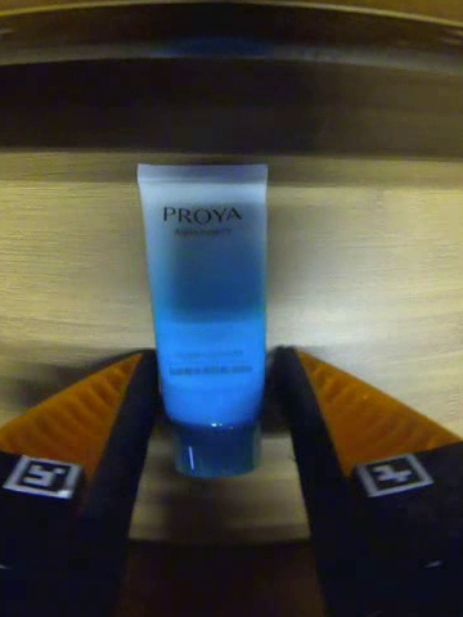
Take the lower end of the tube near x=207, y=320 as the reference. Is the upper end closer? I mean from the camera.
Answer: yes
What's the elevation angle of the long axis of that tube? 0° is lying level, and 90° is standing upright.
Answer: 5 degrees
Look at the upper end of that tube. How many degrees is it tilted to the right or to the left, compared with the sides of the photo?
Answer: to the left by 5 degrees
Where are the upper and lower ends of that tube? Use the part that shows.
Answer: x=194, y=160 and x=224, y=477
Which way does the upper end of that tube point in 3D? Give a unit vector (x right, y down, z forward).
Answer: (-0.07, -0.96, -0.28)
